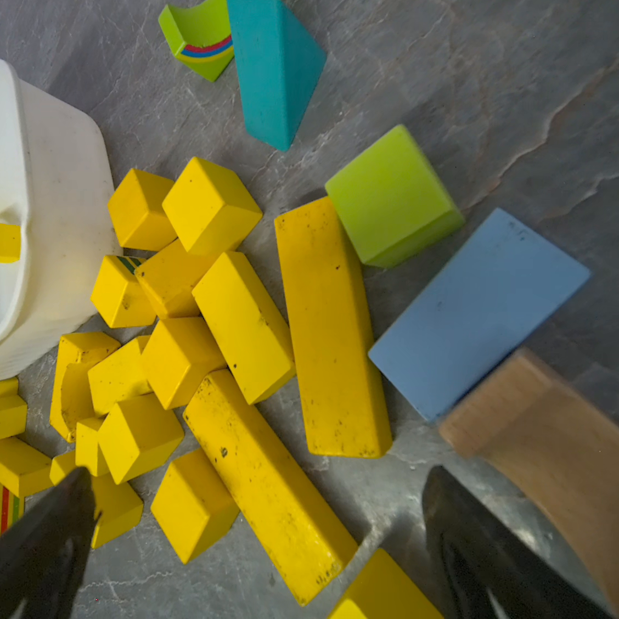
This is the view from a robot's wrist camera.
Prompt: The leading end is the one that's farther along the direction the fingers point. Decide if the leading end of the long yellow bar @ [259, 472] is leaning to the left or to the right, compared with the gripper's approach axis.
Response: Left.

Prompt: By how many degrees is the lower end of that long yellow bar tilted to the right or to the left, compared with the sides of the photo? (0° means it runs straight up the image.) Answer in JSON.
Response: {"direction": "right", "degrees": 35}

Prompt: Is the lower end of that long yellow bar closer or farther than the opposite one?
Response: Closer.

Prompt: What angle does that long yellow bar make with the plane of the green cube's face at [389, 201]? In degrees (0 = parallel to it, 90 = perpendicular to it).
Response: 0 deg.

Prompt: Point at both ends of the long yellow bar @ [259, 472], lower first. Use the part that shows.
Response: [334, 580] and [198, 383]

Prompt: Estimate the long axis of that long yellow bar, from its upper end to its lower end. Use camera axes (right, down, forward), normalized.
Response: (0.68, 0.66, -0.32)

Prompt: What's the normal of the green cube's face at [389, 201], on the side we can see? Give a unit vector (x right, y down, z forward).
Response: (-0.47, 0.05, -0.88)

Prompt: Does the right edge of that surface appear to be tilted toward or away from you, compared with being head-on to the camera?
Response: Toward.

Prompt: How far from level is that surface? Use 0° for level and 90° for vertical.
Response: 2 deg.

